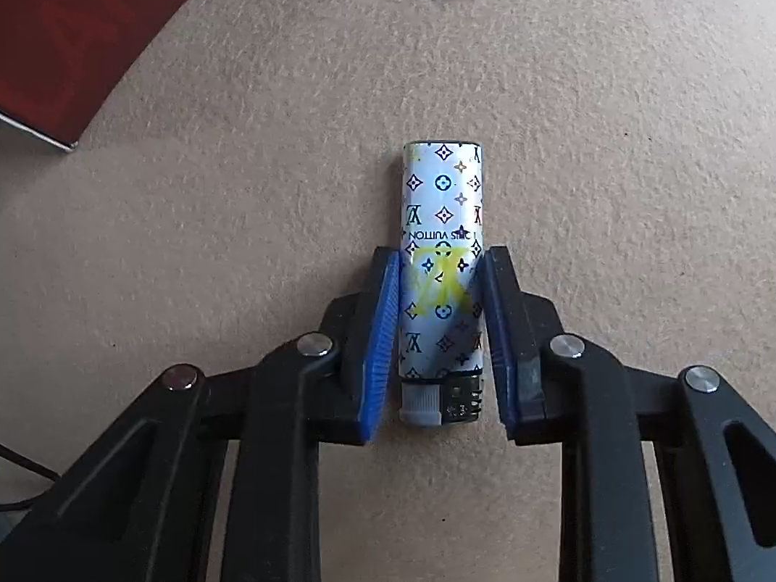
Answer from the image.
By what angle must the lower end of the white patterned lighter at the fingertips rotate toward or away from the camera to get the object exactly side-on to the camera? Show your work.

Ends: lower (437, 425); upper (442, 140)
Axis, upper to lower (right, down, forward): x=-0.03, y=1.00, z=0.06
Result: Turn it 3 degrees toward the camera.

